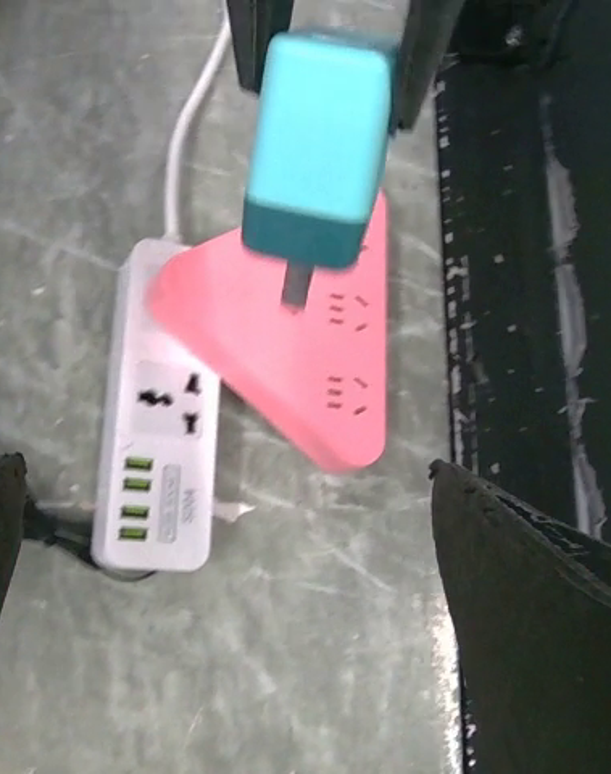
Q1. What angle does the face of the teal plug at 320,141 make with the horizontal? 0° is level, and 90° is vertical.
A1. 43 degrees

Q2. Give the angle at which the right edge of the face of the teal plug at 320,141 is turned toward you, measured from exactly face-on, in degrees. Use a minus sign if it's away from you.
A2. 8

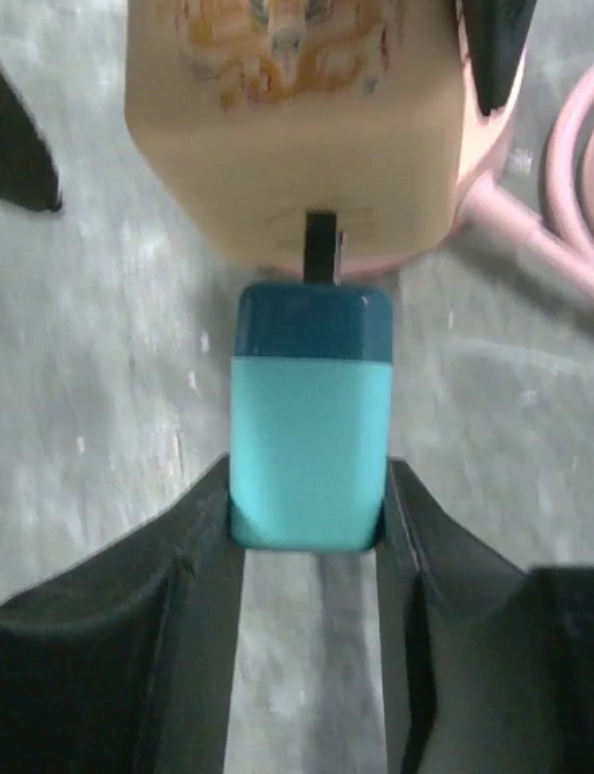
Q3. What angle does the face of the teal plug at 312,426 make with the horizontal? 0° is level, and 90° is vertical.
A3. 12 degrees

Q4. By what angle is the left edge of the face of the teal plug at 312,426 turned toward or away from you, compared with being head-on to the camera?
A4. Away by 2 degrees

